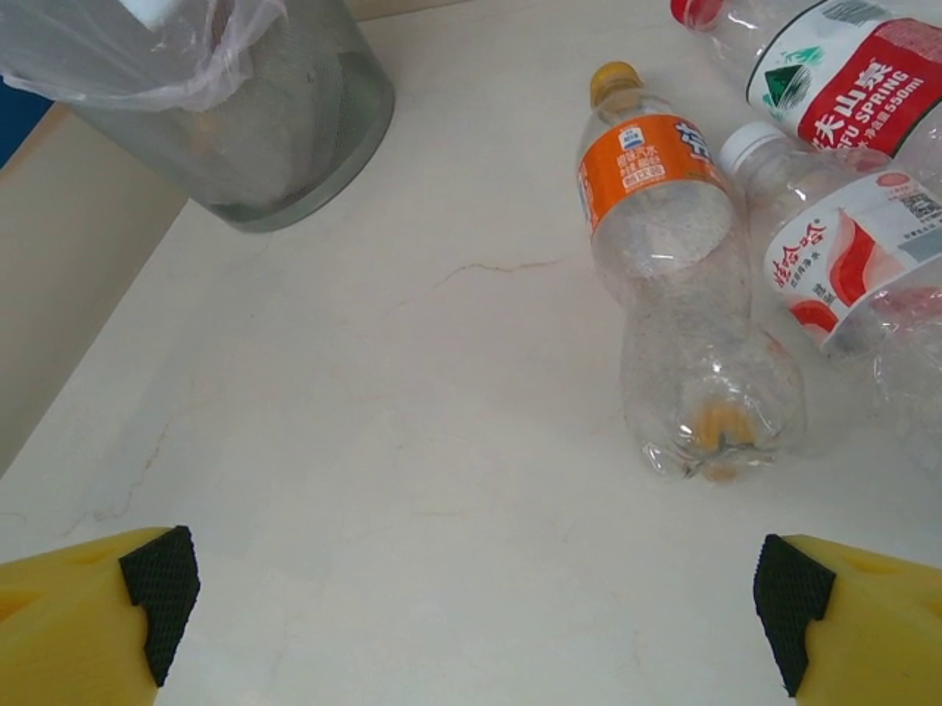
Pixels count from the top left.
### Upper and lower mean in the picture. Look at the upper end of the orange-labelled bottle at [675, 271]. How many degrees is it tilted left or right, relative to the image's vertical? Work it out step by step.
Ends: upper [610, 62]; lower [736, 477]
Result: 17 degrees left.

